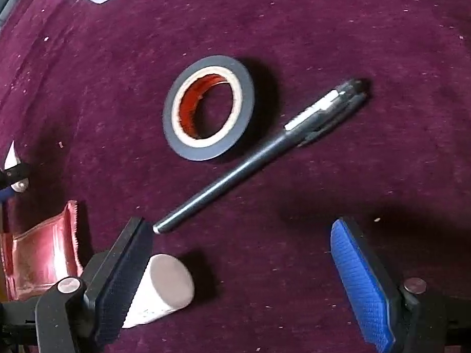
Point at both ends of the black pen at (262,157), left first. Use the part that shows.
(153,231) and (369,80)
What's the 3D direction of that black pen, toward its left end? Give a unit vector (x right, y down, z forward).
(-0.75, 0.52, 0.41)
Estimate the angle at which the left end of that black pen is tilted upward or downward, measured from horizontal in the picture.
Downward by 35 degrees
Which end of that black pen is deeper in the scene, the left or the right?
The left end
